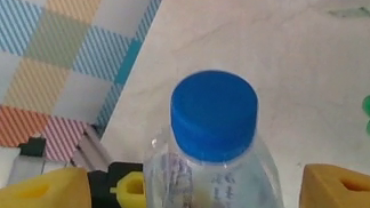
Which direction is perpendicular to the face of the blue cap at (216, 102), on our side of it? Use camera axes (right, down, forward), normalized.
[-0.01, -0.61, -0.79]
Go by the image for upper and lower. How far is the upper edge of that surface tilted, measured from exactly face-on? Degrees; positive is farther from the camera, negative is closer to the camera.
38
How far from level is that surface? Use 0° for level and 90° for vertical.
51°.
